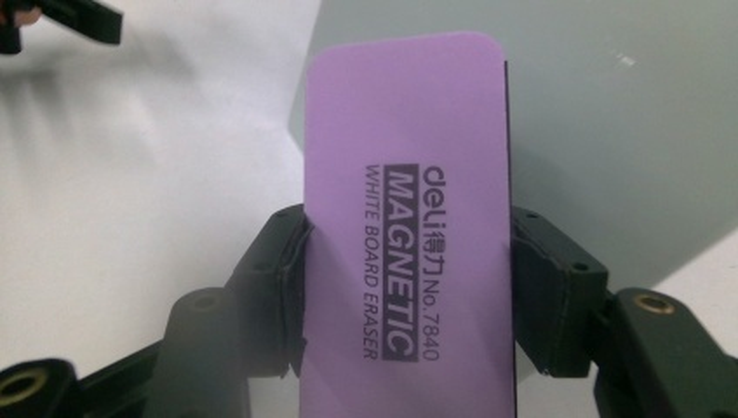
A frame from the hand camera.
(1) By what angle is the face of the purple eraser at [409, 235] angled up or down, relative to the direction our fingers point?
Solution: up by 27°
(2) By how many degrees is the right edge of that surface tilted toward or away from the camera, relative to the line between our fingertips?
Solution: toward by 12°
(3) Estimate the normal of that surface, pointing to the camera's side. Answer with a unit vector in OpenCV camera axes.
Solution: [-0.21, -0.15, -0.97]
